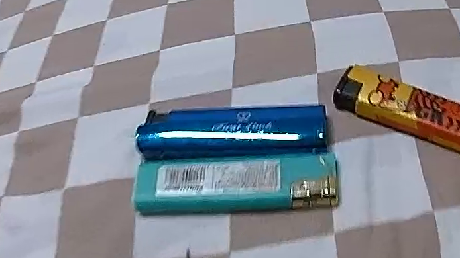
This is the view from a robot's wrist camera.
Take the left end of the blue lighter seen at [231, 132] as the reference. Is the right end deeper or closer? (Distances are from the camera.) closer
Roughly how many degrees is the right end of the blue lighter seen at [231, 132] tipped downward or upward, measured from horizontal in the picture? up by 3°
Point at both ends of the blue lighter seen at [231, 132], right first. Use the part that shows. [327, 127] and [135, 138]
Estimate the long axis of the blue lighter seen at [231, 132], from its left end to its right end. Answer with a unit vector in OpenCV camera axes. (0.98, -0.06, -0.19)
